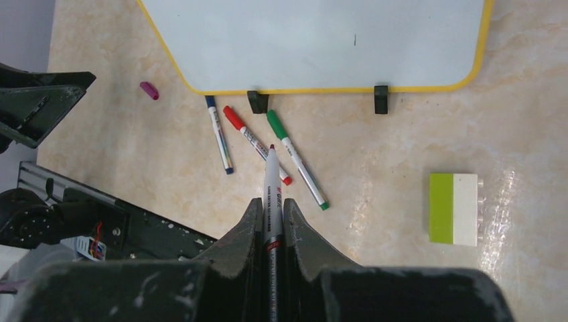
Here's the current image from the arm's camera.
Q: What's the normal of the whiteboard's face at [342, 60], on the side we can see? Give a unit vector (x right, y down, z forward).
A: (-0.39, 0.71, -0.59)
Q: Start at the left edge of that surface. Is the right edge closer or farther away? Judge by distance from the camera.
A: closer
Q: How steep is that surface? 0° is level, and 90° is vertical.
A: 47 deg
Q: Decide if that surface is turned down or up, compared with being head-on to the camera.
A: down
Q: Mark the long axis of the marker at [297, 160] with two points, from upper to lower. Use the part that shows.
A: [268, 111] and [326, 209]
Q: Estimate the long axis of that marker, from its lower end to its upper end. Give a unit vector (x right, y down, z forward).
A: (-0.49, -0.84, 0.25)
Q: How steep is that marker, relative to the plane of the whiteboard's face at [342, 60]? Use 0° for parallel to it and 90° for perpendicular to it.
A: 33 deg
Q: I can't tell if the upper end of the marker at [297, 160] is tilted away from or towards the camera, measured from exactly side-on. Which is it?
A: away
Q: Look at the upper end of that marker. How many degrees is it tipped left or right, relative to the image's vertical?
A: left by 31 deg
